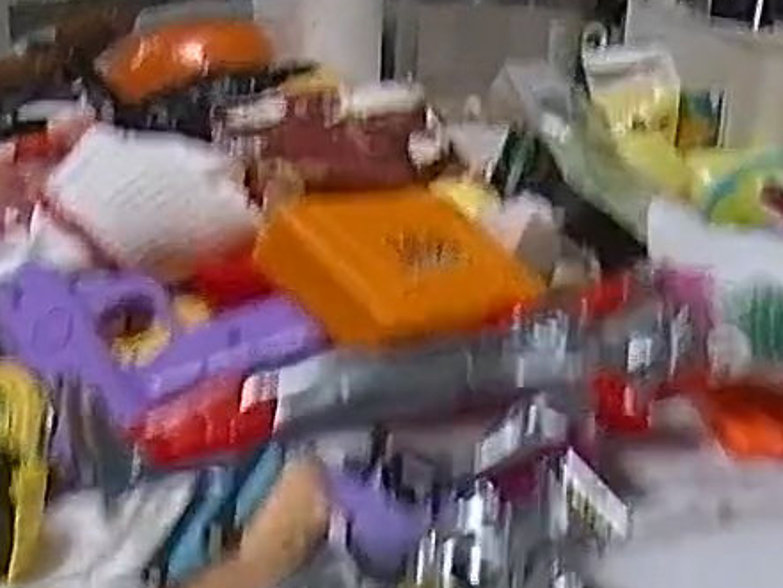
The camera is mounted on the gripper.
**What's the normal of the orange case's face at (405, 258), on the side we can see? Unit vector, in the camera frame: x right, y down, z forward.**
(0.44, -0.77, -0.47)

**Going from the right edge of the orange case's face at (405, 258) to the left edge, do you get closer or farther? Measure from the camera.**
Closer

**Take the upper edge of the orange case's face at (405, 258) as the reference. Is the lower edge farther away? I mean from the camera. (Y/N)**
N

